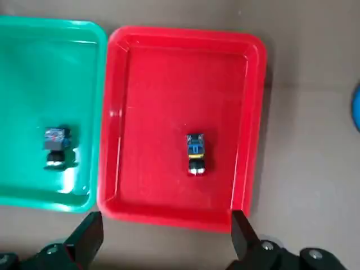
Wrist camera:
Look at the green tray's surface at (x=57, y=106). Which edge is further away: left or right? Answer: left
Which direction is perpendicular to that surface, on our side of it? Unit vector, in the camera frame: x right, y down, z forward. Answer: x=-0.07, y=0.05, z=-1.00
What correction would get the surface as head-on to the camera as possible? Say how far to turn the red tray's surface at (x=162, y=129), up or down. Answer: turn it up by 1 deg
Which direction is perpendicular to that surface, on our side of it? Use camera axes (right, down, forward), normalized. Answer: x=-0.06, y=0.05, z=-1.00
